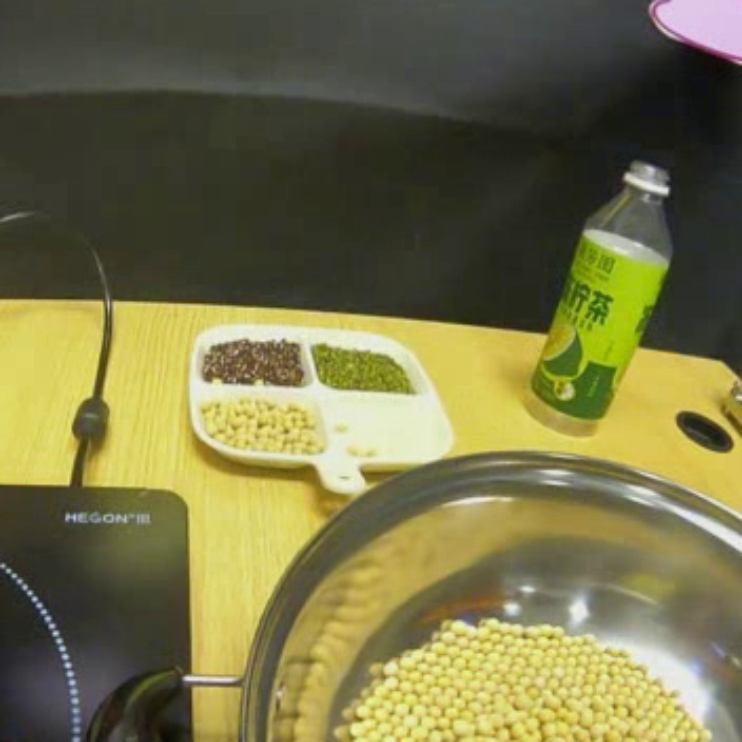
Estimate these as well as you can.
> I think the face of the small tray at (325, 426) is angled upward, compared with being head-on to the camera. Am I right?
yes
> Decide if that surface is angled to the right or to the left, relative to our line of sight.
to the right
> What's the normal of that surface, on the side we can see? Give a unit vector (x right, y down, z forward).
[0.18, -0.85, -0.50]
